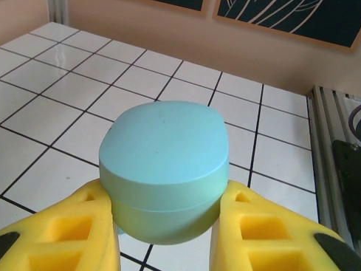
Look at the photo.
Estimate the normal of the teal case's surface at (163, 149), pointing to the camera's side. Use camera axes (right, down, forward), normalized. (0.00, -0.79, -0.61)
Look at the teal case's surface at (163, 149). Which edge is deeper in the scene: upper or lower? The upper edge.
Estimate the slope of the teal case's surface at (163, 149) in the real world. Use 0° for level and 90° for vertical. 11 degrees.
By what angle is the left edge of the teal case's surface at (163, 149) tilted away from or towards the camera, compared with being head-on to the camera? Away from the camera by 3 degrees.
